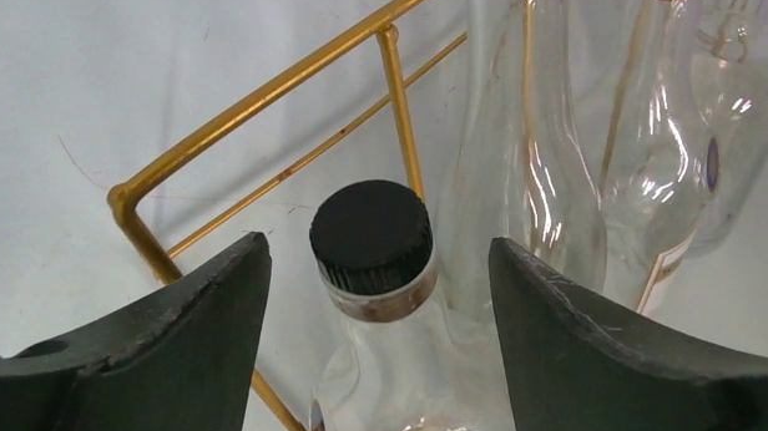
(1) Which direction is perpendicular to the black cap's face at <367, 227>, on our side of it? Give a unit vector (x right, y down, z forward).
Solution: x=-0.13, y=-0.56, z=-0.82
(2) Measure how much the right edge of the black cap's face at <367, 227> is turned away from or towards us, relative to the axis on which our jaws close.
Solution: 8° towards.
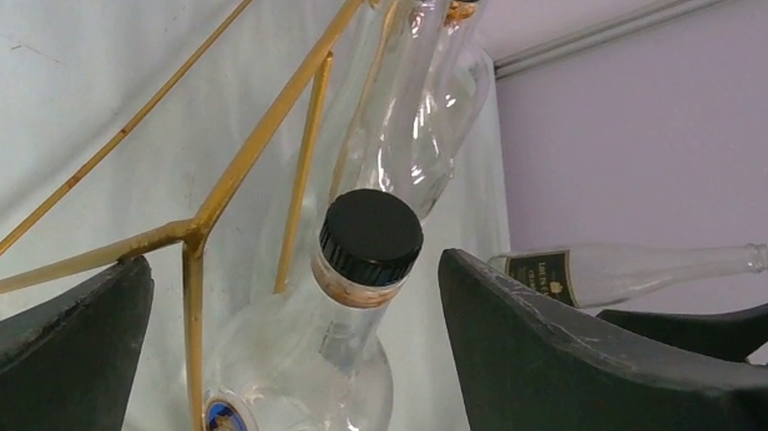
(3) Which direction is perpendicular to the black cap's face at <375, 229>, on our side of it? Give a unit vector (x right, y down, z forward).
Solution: x=0.30, y=-0.48, z=-0.82
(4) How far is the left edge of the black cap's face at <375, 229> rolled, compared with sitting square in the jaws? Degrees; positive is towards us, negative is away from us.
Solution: 10
